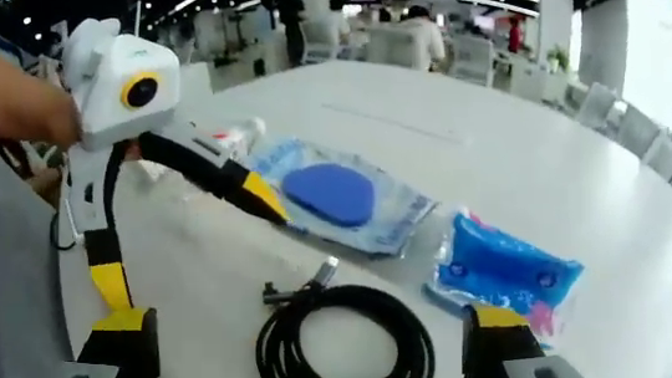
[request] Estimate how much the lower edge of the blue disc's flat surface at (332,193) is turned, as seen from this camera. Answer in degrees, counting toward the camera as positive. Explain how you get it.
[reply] Normal (right, down, forward): (-0.05, -0.76, -0.65)
Result: 49
